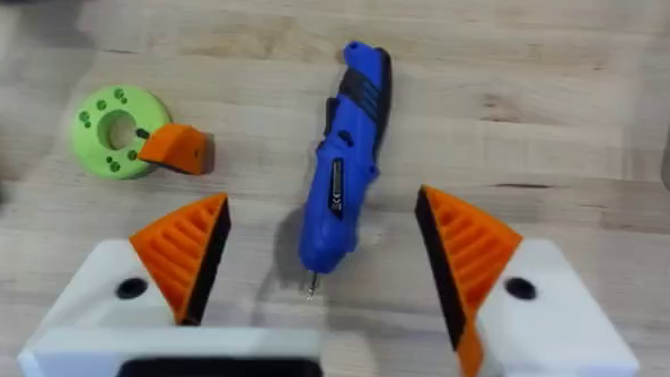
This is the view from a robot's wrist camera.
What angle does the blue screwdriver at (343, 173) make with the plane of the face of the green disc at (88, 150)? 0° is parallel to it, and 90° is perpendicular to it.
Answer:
3°
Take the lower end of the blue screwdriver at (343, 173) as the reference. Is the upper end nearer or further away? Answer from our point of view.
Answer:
further away
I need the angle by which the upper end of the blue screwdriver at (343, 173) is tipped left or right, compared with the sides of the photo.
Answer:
right by 14°
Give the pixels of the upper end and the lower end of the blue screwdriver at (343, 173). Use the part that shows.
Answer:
(376, 46) and (311, 298)
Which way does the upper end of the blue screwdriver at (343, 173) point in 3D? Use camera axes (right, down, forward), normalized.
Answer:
[0.25, -0.96, 0.14]
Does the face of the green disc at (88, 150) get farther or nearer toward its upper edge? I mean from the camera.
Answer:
farther
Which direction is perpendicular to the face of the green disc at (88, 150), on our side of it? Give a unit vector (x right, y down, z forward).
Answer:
[0.00, -0.09, -1.00]
